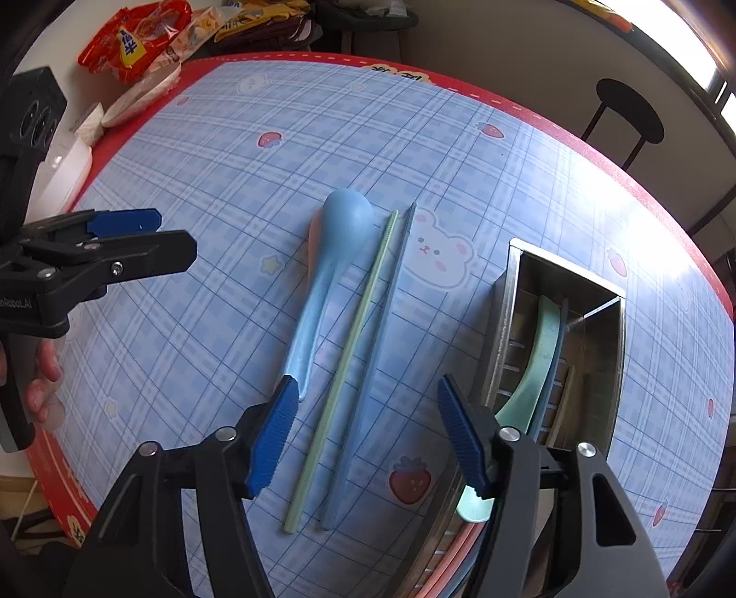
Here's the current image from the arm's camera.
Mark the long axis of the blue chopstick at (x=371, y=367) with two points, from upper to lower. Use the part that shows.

(x=414, y=201) and (x=323, y=529)

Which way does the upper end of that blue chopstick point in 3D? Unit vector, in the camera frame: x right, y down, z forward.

[0.26, -0.91, 0.31]

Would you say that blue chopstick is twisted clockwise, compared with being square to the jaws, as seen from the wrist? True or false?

True

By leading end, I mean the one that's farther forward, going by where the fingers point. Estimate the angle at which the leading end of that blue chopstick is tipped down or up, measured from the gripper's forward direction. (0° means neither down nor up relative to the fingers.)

58° up

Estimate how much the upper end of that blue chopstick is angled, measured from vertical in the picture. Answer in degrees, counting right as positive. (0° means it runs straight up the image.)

15

